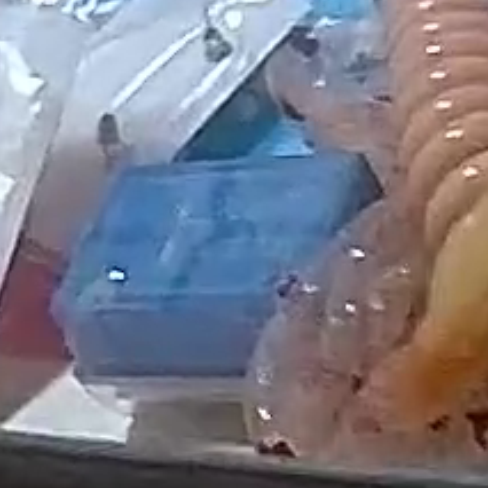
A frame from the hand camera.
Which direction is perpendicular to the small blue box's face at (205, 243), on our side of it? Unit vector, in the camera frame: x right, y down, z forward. x=-0.40, y=-0.64, z=-0.66
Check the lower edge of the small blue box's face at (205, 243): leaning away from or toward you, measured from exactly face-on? toward
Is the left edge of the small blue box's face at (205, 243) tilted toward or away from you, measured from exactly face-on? away
